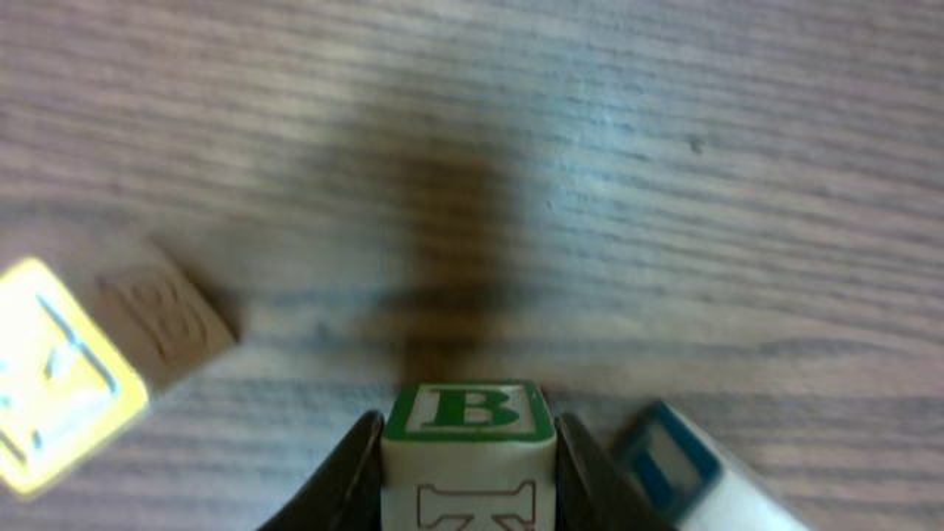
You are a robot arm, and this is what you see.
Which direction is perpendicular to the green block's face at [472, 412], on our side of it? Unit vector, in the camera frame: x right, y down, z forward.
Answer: [0.00, -0.99, -0.12]
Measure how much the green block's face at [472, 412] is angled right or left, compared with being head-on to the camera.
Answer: Right by 1 degree
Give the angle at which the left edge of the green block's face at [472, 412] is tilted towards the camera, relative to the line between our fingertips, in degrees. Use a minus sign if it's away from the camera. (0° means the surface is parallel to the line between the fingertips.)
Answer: 0
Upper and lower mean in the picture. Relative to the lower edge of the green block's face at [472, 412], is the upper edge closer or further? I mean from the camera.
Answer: Further
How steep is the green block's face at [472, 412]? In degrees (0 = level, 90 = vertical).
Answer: 90 degrees
